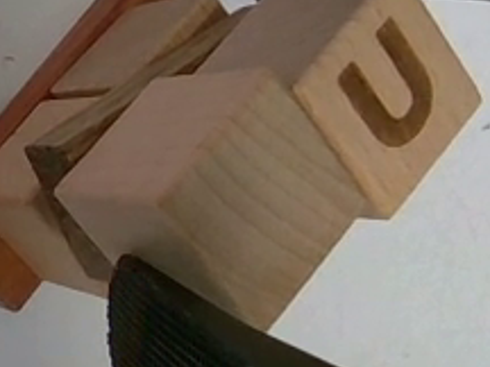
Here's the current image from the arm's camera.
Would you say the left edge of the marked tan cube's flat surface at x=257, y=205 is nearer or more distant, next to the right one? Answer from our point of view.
Nearer
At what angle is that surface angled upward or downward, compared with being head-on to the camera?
5° downward
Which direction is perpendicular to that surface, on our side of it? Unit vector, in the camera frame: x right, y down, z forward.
(0.64, 0.04, -0.77)
